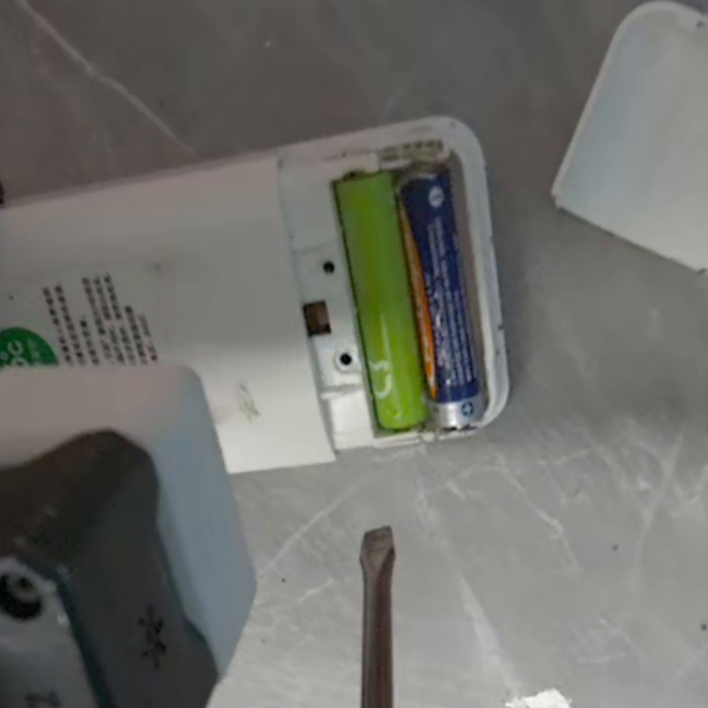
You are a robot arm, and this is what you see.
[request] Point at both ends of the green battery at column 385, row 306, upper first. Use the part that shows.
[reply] column 361, row 174 and column 407, row 430
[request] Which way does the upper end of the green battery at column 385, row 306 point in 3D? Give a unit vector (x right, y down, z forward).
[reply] (-0.20, -0.97, -0.16)
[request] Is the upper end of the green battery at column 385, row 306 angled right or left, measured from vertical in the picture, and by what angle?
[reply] 10° left
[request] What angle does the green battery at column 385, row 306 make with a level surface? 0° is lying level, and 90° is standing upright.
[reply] 13°
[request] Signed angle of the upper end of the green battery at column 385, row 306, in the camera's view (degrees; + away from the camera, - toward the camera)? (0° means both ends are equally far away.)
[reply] -7
